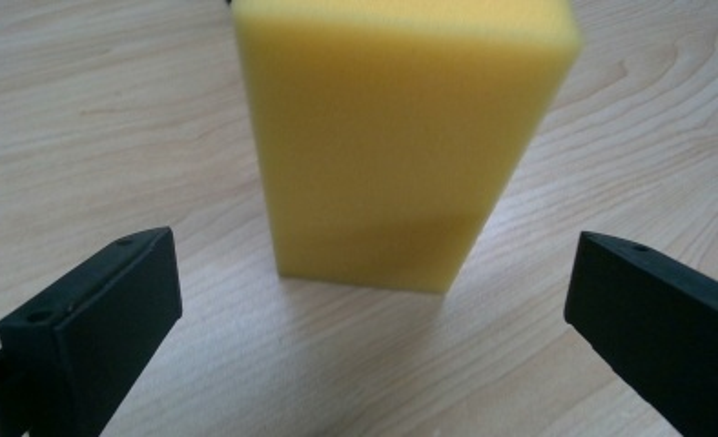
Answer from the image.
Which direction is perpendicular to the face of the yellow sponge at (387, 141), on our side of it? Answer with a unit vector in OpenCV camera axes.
x=-0.08, y=0.80, z=-0.60
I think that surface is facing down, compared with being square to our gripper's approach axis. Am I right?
yes
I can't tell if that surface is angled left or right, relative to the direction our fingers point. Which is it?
left
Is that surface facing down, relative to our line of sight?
yes
